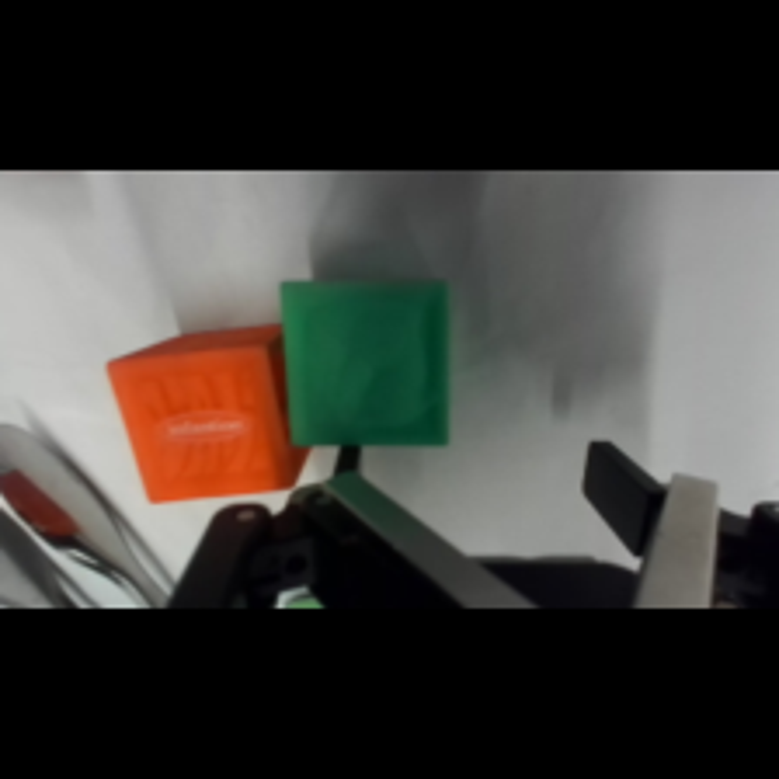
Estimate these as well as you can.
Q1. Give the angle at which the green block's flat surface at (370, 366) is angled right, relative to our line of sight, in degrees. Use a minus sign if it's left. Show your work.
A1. Normal (right, down, forward): x=-0.05, y=0.22, z=-0.97
Result: -6

